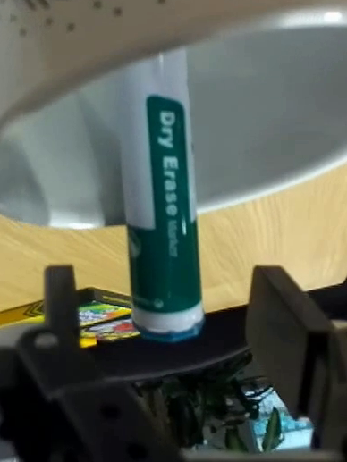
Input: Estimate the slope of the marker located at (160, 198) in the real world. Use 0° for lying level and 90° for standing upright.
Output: 60°
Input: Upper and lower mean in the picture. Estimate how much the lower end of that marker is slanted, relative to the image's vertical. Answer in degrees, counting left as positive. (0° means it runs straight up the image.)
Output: -4
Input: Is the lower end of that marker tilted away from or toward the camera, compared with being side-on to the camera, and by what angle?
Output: Away by 13°
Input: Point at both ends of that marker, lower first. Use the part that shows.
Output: (170, 341) and (149, 52)
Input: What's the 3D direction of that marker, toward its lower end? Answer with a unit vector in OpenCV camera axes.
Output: (0.07, 0.96, 0.26)
